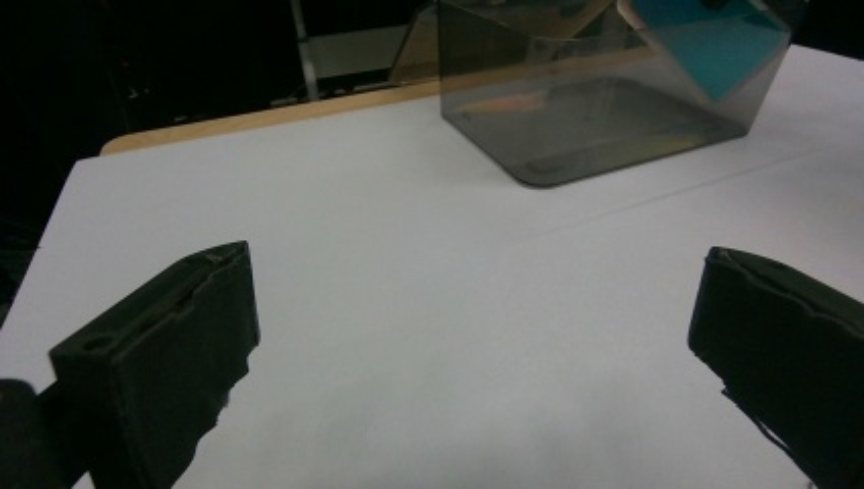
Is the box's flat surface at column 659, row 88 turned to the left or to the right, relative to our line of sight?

to the right

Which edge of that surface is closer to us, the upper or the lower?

the upper edge

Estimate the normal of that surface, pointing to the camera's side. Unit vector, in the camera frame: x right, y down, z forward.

[0.38, 0.58, -0.72]

